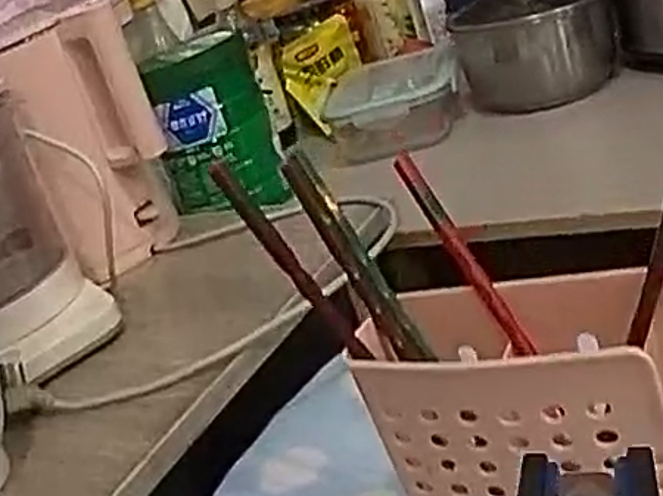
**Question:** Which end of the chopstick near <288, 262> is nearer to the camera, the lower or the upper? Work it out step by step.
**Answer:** Ends: upper <211, 162>; lower <369, 361>
Axis, lower to upper (right, down, forward): (-0.61, -0.77, -0.21)
Result: upper

